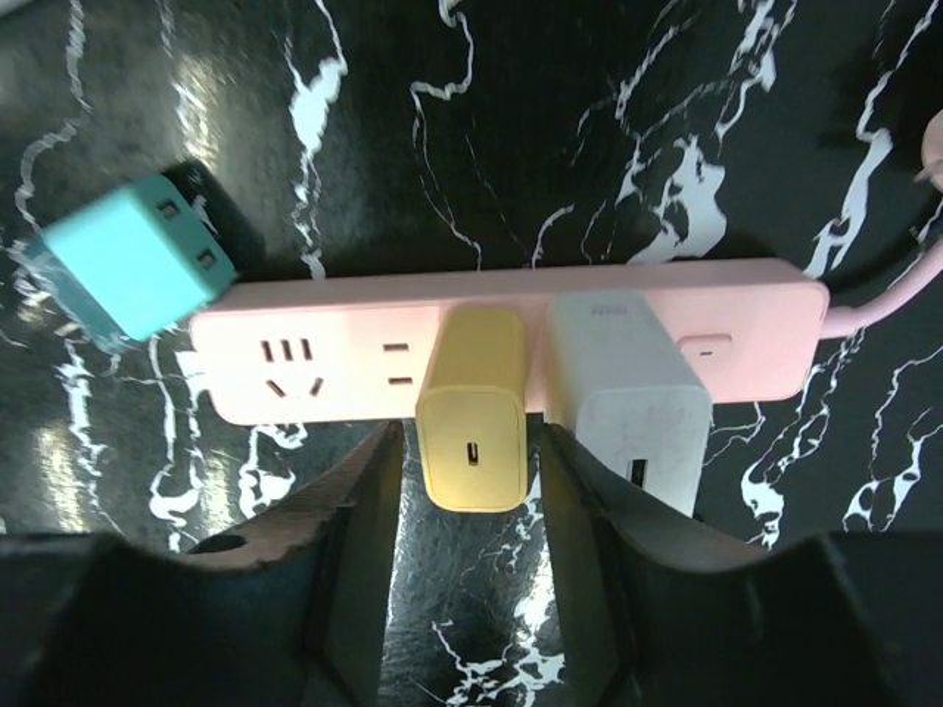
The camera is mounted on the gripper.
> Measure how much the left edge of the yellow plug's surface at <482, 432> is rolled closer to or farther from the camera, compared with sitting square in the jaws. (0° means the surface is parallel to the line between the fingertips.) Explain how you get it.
Normal (right, down, forward): [-0.04, 0.47, -0.88]
Line between the fingertips: [1.00, -0.01, -0.01]
Result: 2 deg farther from the camera
